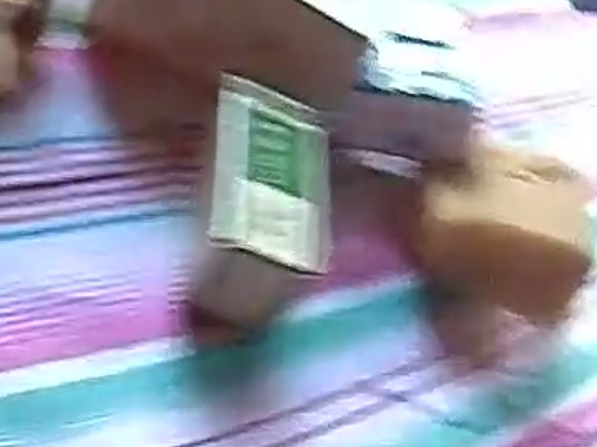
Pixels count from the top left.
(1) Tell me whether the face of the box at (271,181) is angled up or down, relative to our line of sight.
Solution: Up
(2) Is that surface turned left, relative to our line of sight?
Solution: No
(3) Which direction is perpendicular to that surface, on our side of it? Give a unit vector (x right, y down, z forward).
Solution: x=0.47, y=-0.62, z=-0.63
